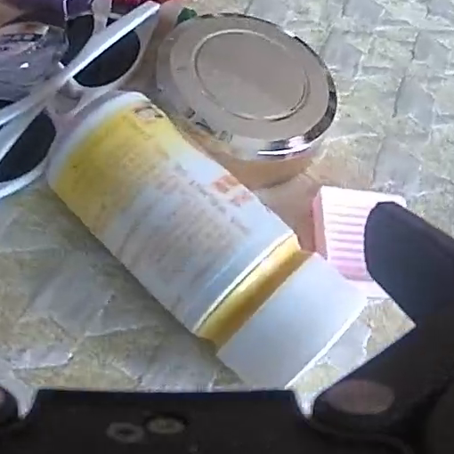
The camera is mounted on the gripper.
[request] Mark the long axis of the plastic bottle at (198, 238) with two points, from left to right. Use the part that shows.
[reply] (78, 114) and (321, 357)
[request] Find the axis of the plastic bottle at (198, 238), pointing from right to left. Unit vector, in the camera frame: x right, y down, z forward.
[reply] x=-0.70, y=-0.69, z=0.16
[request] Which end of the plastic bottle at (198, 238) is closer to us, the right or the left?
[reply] right
